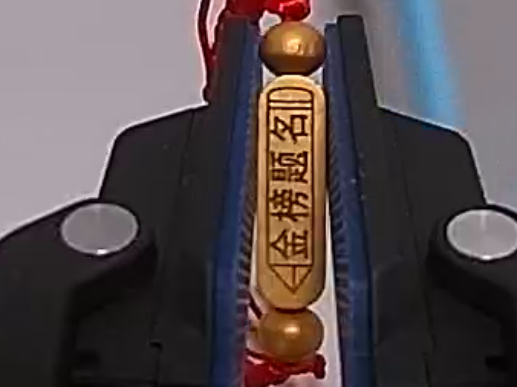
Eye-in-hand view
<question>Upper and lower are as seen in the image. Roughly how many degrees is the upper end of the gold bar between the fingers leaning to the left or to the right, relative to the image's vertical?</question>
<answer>right by 1 deg</answer>
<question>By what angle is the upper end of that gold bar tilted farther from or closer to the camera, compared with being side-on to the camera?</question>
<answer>farther by 5 deg</answer>
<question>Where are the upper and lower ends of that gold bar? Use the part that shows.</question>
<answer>(294,75) and (288,311)</answer>
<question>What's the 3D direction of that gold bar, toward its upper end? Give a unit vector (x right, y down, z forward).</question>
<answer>x=0.03, y=-1.00, z=0.09</answer>
